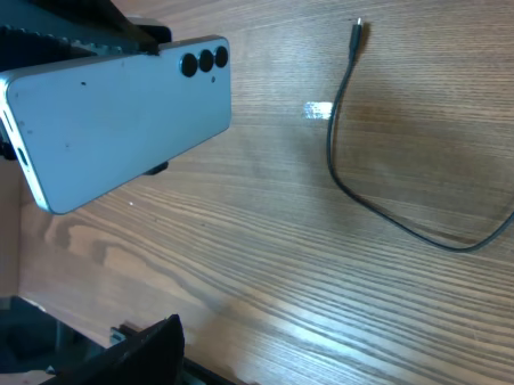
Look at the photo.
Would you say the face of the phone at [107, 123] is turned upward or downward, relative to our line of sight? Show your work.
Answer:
Normal (right, down, forward): x=0.83, y=0.30, z=-0.47
Result: down
